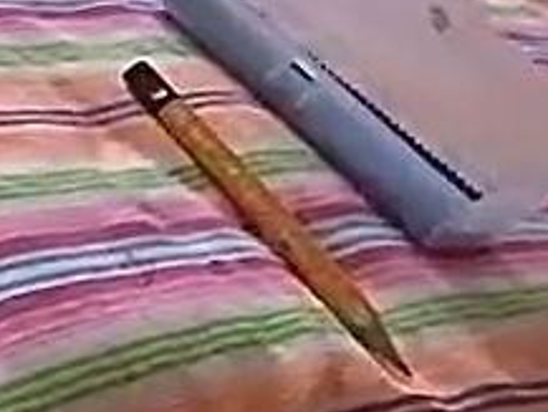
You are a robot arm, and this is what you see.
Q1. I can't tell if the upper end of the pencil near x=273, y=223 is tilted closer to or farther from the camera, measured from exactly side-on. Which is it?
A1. Farther

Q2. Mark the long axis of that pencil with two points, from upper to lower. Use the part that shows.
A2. x=127, y=69 and x=413, y=382

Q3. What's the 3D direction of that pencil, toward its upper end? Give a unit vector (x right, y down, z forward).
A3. [-0.59, -0.64, 0.50]

